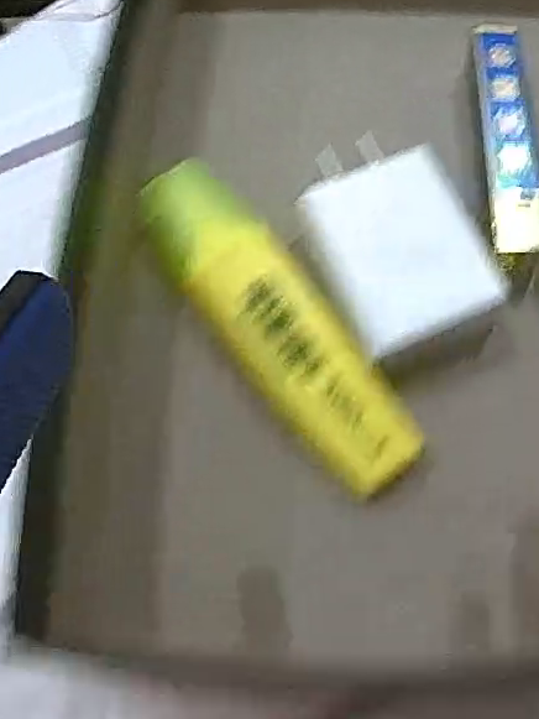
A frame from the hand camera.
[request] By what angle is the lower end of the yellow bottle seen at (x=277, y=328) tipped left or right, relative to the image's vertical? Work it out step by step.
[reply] Ends: lower (x=402, y=477); upper (x=161, y=171)
Result: 38 deg right
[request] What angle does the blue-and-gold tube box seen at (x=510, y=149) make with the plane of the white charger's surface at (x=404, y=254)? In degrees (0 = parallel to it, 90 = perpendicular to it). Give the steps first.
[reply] Ends: lower (x=523, y=273); upper (x=494, y=24)
Axis, upper to lower (right, down, forward): (-0.08, 0.95, -0.31)
Other normal: (-0.08, -0.26, -0.96)
Result: 3 deg
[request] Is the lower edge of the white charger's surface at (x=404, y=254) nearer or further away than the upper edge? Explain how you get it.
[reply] Normal (right, down, forward): (-0.08, -0.26, -0.96)
Result: Nearer
